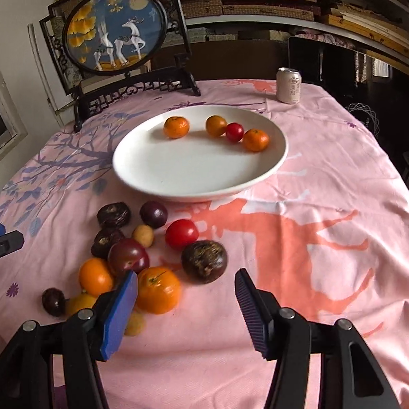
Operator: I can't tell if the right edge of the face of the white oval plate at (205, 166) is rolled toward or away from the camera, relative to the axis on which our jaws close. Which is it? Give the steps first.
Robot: Normal (right, down, forward): x=-0.09, y=-0.68, z=-0.73
Line between the fingertips: x=1.00, y=0.01, z=0.08
Result: toward
